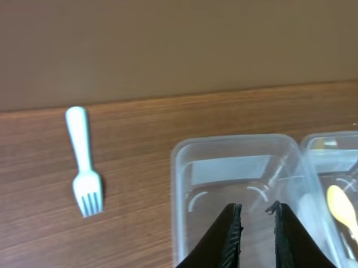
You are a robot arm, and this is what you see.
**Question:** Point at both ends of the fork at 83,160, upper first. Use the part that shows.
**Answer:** 74,106 and 93,215

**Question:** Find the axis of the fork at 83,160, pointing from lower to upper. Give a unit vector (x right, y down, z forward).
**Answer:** x=-0.31, y=-0.77, z=0.55

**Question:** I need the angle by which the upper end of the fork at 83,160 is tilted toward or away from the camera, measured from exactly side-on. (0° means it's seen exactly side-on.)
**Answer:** away by 35°

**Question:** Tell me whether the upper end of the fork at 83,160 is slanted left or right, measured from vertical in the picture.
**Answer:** left

